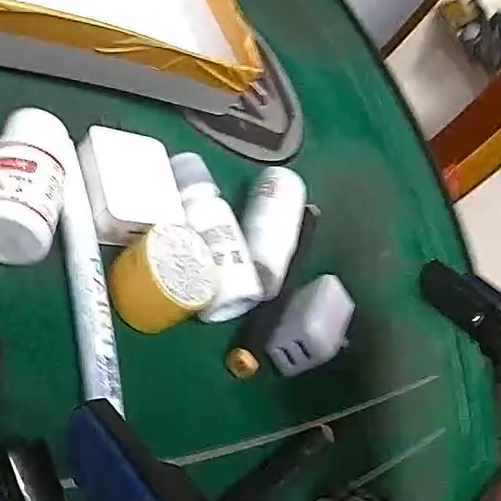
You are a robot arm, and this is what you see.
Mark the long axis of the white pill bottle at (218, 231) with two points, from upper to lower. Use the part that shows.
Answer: (179, 153) and (252, 310)
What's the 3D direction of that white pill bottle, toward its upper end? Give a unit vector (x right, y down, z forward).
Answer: (-0.44, -0.85, 0.29)
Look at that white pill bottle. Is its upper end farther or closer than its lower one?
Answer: Farther.
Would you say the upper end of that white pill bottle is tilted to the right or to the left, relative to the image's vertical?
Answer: To the left.
